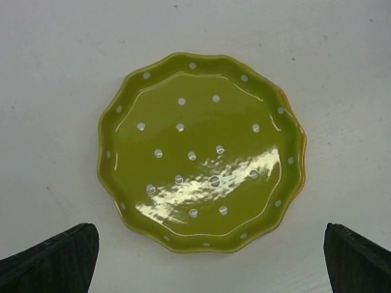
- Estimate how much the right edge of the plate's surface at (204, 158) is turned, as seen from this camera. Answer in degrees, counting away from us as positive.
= 7
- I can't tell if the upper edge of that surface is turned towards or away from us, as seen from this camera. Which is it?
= away
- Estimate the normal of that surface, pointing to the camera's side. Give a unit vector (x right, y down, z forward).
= (0.09, -0.25, -0.96)
